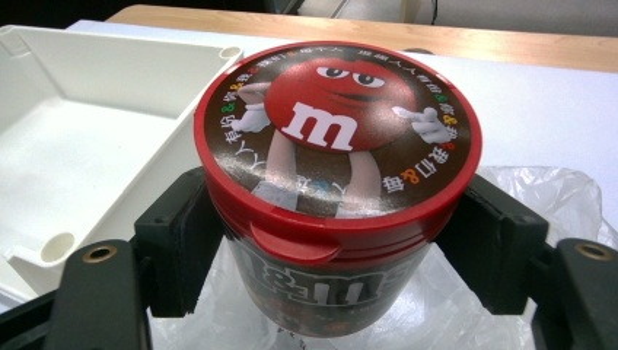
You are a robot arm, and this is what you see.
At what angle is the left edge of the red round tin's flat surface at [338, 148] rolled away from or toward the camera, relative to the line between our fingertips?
0°
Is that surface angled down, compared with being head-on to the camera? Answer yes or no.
no
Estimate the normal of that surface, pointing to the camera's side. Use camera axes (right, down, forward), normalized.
[0.01, -0.59, -0.81]
